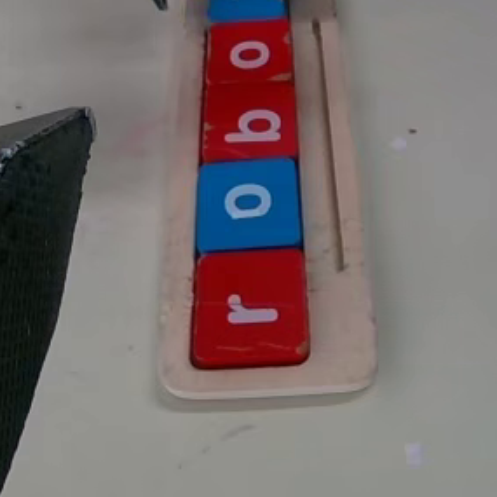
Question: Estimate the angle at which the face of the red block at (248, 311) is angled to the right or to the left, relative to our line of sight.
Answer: 6 degrees left

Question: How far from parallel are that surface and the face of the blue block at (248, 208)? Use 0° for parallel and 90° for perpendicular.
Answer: 1 degree

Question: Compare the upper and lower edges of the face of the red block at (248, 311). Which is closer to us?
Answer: Lower

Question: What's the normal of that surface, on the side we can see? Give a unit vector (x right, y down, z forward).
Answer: x=-0.10, y=-0.42, z=-0.90

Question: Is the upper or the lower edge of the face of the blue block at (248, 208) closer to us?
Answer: Lower

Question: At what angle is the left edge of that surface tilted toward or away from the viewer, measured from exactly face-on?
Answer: 7 degrees away

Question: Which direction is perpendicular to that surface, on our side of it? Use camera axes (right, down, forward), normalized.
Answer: x=-0.10, y=-0.44, z=-0.89

